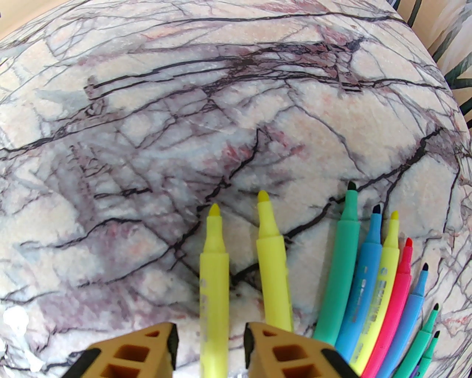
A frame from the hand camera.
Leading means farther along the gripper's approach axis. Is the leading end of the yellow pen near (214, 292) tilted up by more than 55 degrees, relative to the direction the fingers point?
No

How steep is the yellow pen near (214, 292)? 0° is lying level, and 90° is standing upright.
3 degrees

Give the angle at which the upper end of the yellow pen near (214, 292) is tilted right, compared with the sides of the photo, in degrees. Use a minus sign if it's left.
0

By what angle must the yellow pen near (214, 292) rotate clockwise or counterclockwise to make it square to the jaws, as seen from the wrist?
Turn it 1 degree counterclockwise

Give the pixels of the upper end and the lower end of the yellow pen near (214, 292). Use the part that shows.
(214, 203) and (213, 377)

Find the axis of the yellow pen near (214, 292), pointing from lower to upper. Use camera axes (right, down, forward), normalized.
(-0.02, -0.96, 0.29)

